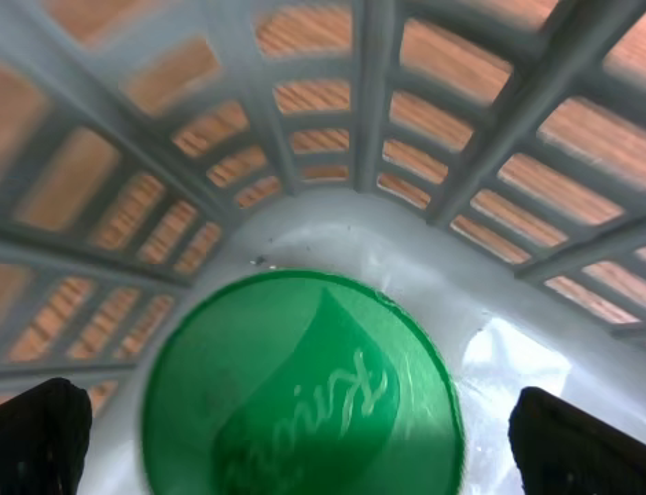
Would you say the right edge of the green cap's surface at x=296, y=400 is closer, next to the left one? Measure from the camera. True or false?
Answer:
true
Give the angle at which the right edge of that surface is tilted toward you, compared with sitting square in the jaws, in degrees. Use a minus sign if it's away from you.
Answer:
10
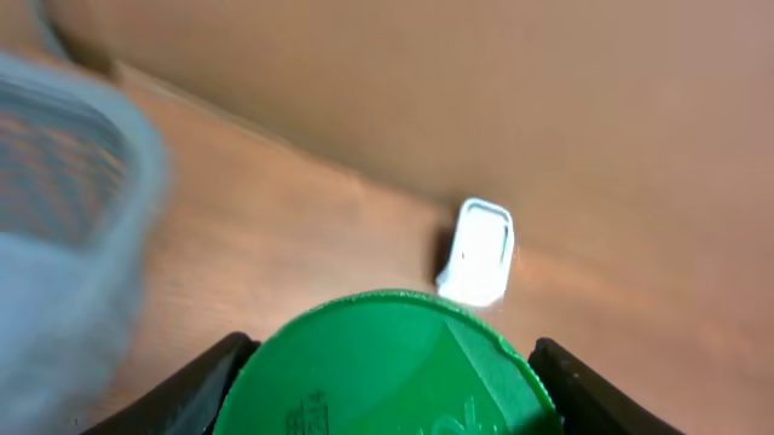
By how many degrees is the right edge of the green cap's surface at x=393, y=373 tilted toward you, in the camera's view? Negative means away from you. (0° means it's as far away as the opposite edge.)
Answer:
1
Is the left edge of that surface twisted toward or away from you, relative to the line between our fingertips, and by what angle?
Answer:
3° away
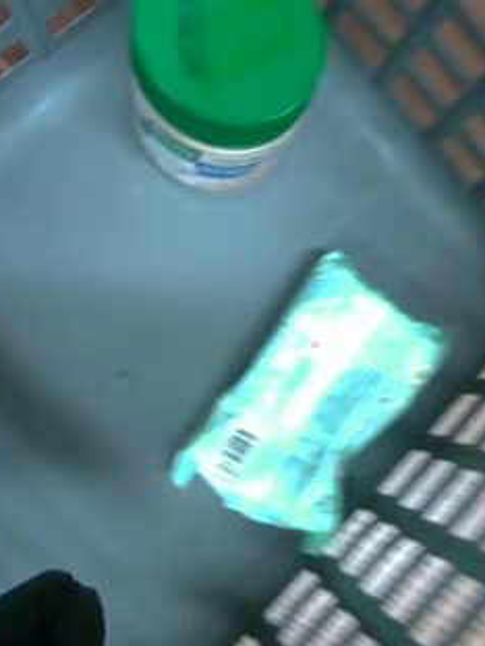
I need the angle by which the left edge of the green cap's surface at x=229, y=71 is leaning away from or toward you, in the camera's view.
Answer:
6° toward
